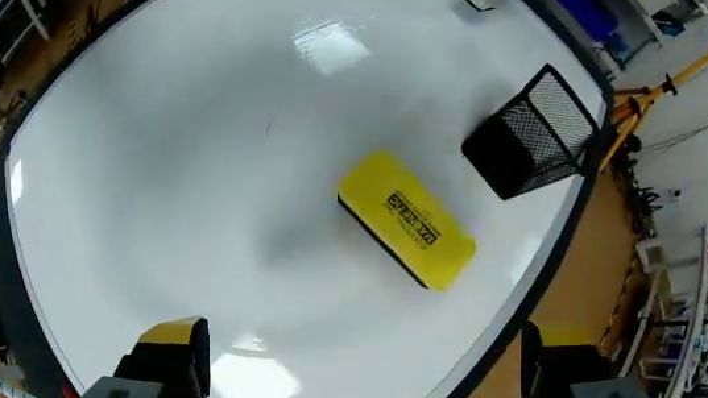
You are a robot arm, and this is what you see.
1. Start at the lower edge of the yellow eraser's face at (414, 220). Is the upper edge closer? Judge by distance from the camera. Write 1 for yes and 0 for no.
0
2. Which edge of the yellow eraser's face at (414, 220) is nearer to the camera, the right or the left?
the left edge
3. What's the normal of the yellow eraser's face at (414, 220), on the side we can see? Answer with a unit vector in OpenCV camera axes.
(0.13, -0.24, -0.96)
